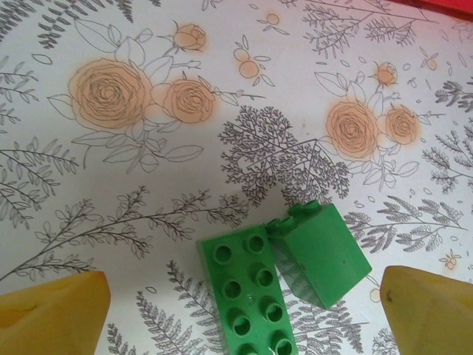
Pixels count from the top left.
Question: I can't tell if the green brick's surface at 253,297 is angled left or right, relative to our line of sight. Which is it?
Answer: Right.

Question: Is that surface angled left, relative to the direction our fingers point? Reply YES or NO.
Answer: NO

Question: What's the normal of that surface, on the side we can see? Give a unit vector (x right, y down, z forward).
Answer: x=0.25, y=-0.15, z=-0.96

